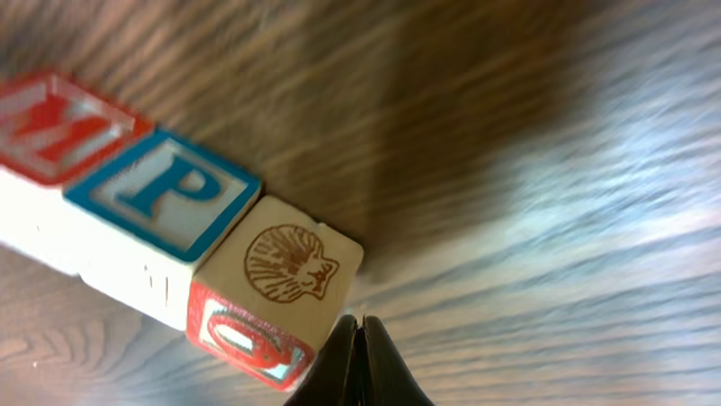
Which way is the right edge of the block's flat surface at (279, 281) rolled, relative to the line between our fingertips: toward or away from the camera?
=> Away from the camera.
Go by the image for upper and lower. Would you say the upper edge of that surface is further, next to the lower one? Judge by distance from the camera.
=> Yes.
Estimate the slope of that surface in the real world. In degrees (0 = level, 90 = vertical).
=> 82 degrees.
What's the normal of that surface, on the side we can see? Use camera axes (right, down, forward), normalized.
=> [0.35, -0.55, -0.76]
